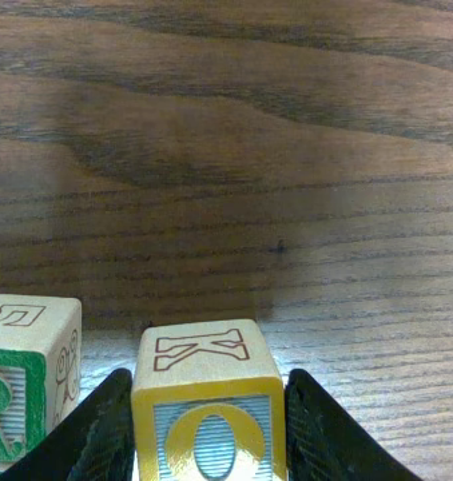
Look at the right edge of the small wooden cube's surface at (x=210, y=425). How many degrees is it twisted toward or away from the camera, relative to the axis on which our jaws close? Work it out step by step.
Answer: Normal (right, down, forward): (0.10, 0.13, -0.99)
Line between the fingertips: (1.00, 0.01, 0.05)
Result: Away by 3 degrees
